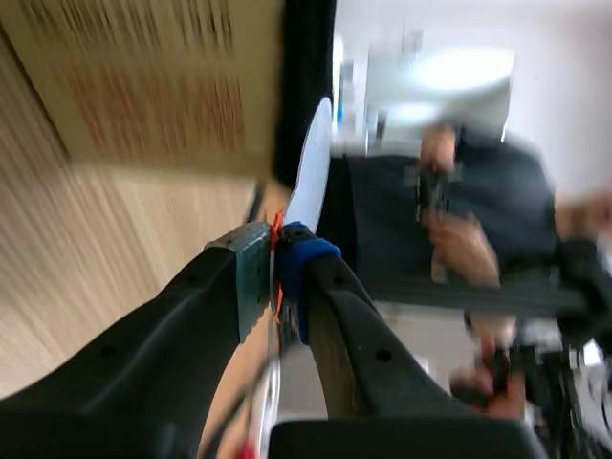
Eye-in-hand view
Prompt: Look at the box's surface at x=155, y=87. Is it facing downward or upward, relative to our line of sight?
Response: downward

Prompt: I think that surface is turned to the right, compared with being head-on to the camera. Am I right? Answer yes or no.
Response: no

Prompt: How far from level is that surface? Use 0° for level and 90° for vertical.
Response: 90 degrees

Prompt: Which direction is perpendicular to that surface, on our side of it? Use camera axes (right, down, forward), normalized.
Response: x=-0.15, y=0.71, z=-0.68

